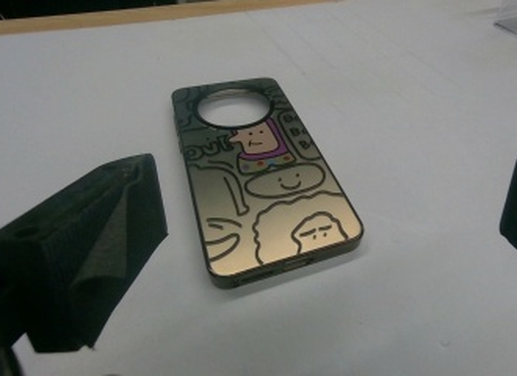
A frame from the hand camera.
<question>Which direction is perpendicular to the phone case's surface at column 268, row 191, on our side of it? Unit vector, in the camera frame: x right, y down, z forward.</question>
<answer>(-0.06, -0.68, -0.73)</answer>
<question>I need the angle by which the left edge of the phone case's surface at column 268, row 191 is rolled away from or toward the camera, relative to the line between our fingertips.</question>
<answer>toward the camera by 4°</answer>
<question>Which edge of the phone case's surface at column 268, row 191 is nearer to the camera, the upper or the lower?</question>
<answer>the lower edge</answer>
